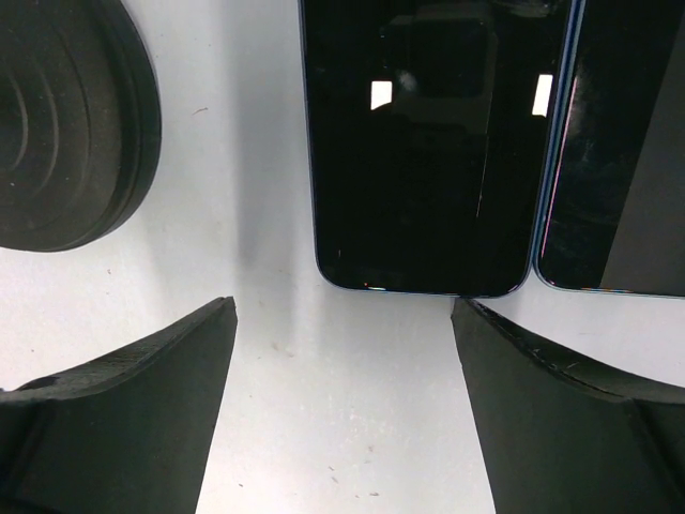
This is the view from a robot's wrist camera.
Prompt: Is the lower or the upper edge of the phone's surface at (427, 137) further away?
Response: The lower edge.

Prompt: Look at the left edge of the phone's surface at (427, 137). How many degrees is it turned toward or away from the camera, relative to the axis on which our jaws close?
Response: Away from the camera by 10°.

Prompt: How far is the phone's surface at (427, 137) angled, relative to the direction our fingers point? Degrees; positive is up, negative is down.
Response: 26

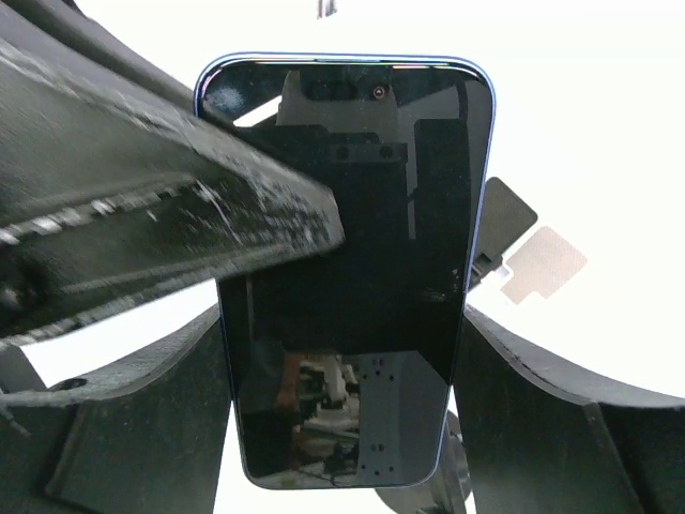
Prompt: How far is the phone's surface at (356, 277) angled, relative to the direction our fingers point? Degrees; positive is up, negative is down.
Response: 29

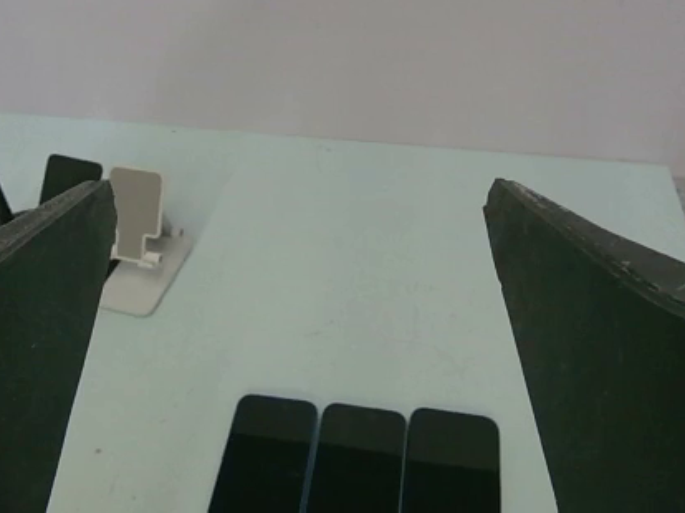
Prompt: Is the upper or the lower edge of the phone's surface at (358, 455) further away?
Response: The upper edge.

